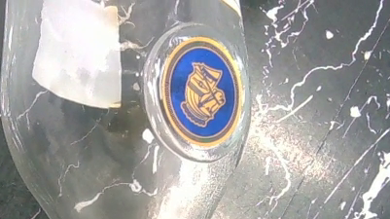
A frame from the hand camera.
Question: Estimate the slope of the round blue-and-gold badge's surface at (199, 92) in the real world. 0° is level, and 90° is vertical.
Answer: 21 degrees

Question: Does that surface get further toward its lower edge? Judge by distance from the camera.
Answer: No

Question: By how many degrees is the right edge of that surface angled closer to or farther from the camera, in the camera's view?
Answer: Farther by 35 degrees

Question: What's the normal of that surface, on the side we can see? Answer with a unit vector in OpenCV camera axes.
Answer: (0.55, -0.17, -0.82)

